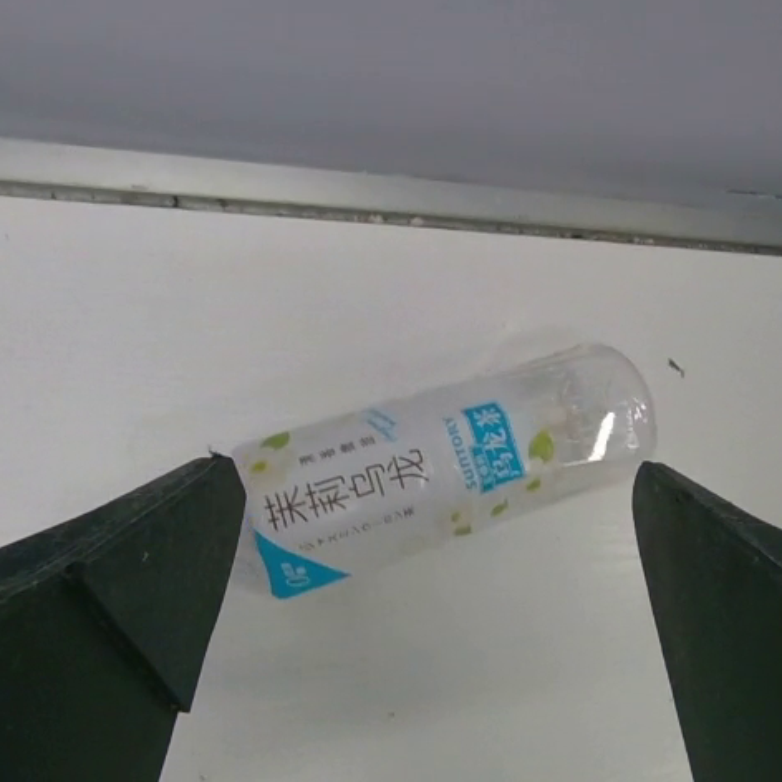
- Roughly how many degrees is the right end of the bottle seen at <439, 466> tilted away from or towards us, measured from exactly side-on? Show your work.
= Ends: right <648, 392>; left <224, 542>
Axis, left to right (right, down, forward): (0.92, -0.28, 0.29)
Result: 20 degrees away
